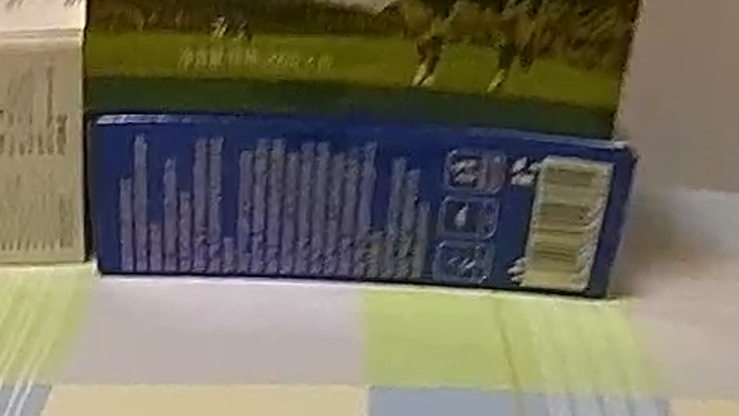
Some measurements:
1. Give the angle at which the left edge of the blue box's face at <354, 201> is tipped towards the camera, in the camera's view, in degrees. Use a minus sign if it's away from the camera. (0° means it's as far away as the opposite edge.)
2
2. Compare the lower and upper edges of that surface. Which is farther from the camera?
lower
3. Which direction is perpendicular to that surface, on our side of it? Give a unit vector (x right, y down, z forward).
(0.04, 0.37, -0.93)
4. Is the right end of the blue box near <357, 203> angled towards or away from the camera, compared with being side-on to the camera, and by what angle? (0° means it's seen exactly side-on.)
away by 3°
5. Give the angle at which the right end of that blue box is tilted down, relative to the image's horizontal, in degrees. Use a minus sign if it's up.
2
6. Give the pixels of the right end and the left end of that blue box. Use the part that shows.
<630, 222> and <85, 200>
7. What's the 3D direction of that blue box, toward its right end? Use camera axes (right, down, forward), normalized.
(1.00, 0.05, 0.07)
